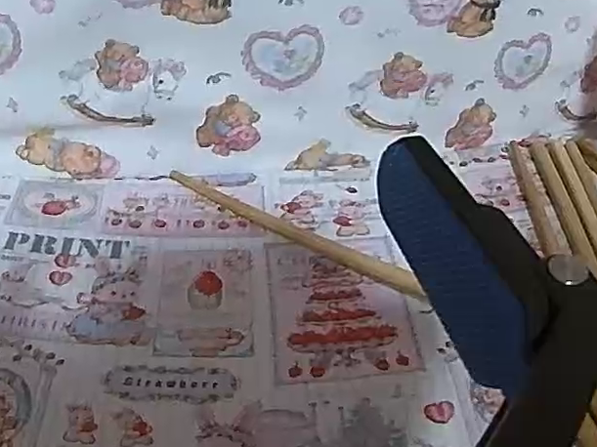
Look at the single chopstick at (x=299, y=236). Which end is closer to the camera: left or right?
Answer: The right end
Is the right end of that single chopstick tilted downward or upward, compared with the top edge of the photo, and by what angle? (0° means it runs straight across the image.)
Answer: 24 deg downward
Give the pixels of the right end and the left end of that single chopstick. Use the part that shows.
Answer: (x=429, y=292) and (x=170, y=174)
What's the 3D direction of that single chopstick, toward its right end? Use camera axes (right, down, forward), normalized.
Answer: x=0.86, y=0.41, z=-0.30
